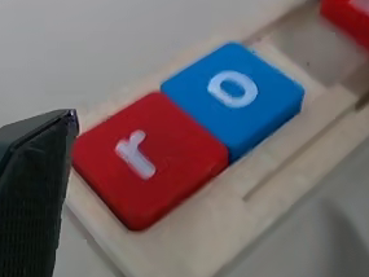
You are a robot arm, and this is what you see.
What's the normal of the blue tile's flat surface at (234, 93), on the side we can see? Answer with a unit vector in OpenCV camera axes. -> [-0.04, -0.61, -0.79]
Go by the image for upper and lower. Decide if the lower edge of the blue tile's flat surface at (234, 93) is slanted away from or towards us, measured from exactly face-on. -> Towards us.
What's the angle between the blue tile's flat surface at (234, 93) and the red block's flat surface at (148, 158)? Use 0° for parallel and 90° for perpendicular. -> 1 degree.
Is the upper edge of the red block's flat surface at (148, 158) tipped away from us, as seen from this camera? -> Yes.
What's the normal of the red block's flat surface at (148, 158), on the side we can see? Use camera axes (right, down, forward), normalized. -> [-0.05, -0.59, -0.81]
